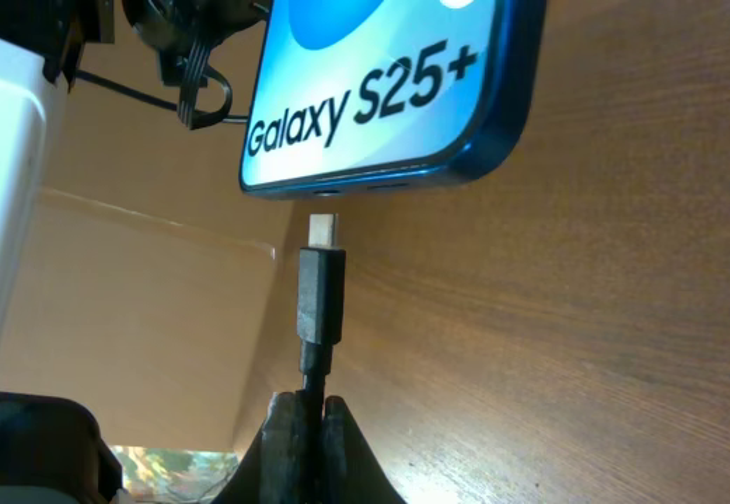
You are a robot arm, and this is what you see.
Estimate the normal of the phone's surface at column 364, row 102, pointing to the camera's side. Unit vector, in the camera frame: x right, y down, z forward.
(-0.71, -0.19, -0.68)

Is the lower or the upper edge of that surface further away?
The upper edge.

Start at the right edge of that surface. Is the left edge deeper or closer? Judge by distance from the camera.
Deeper.

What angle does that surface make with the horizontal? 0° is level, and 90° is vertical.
12 degrees.

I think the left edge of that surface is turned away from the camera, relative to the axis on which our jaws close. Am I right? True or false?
True.

